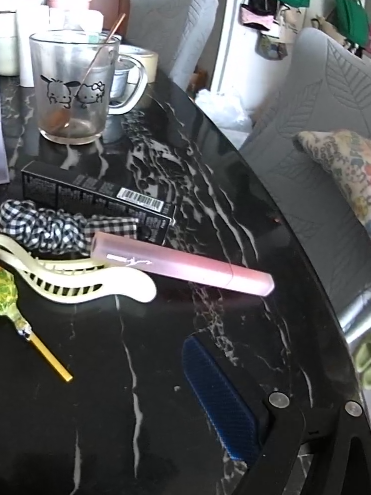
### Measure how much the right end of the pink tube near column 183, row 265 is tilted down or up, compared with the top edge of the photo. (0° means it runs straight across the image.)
Down by 14 degrees.

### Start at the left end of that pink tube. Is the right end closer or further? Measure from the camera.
Further.

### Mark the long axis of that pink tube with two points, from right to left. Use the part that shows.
column 273, row 288 and column 91, row 243

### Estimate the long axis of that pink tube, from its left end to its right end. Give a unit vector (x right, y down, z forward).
[0.87, 0.22, 0.44]

